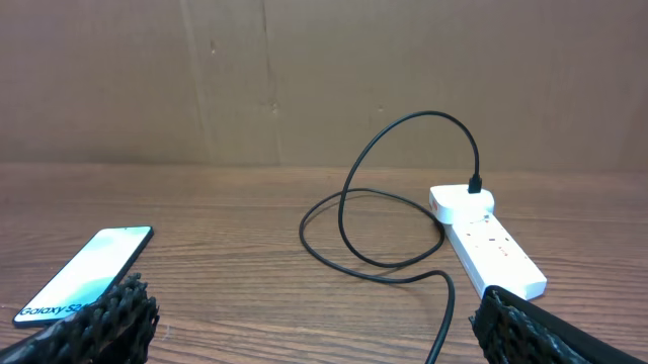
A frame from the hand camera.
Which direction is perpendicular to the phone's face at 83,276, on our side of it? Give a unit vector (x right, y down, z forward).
[-0.05, -0.89, -0.45]
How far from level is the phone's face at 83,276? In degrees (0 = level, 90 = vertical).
1°
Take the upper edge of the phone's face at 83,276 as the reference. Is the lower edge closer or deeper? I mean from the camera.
closer
